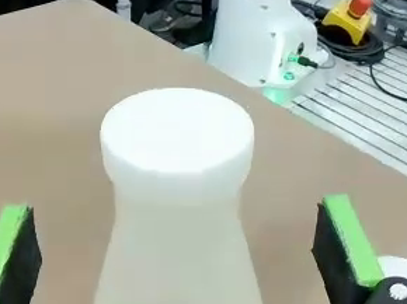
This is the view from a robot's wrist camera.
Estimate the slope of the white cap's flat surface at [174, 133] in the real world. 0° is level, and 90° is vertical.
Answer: 2 degrees
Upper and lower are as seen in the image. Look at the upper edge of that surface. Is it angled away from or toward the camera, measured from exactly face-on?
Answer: away
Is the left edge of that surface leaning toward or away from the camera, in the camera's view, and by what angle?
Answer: 0 degrees
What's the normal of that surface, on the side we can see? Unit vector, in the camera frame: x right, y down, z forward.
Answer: [0.03, -0.79, -0.61]
